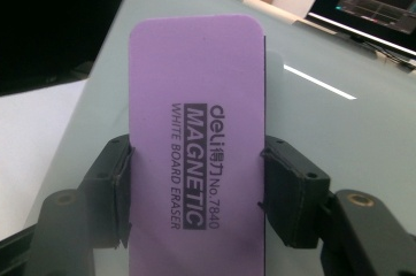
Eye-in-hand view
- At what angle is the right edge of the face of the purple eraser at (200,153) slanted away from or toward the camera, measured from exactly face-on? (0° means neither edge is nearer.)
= 1 degree away.
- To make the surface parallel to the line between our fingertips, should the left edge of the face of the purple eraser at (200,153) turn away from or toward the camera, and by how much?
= Turn it 6 degrees toward the camera.
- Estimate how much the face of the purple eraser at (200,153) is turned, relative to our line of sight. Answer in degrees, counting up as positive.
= -4
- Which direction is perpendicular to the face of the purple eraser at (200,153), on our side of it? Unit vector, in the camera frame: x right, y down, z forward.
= [0.05, 0.01, -1.00]
